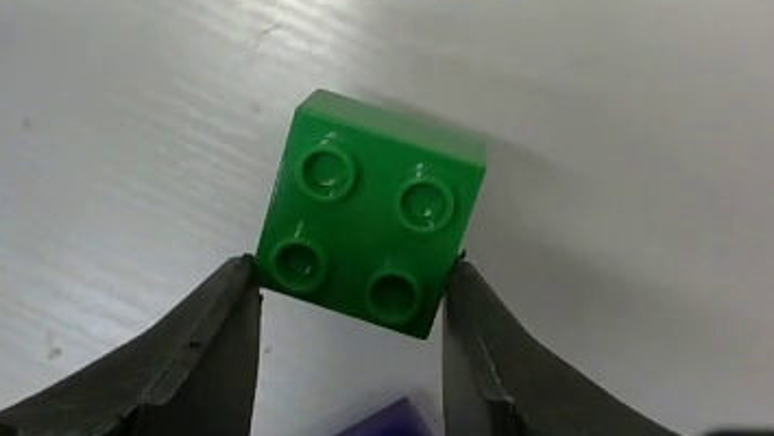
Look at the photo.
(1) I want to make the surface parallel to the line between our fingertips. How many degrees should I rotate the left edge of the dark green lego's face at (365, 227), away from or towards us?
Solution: turn it 5 deg towards us
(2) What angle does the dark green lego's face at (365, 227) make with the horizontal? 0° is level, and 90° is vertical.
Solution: 5 deg
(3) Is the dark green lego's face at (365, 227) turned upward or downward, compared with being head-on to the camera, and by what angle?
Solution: 16 deg down
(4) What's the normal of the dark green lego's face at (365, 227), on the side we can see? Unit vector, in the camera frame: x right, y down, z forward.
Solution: x=-0.09, y=0.26, z=-0.96
